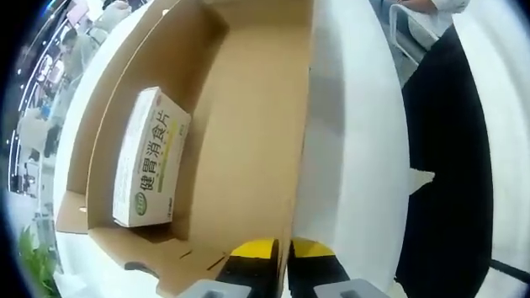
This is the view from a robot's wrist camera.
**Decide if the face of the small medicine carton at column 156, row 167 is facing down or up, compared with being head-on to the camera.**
Down

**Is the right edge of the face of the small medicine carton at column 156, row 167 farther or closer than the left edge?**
Farther

